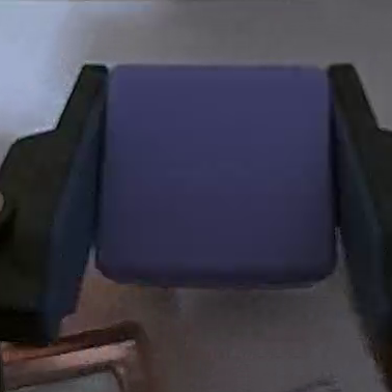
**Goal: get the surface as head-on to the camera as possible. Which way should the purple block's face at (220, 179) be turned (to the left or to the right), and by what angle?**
turn it right by 2 degrees

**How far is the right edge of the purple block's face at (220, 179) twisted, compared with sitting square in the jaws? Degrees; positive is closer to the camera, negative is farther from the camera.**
3

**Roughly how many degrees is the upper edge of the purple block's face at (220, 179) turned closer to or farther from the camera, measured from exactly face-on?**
farther by 10 degrees

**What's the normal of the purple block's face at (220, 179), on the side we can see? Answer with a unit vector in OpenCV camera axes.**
(-0.06, -0.15, -0.99)

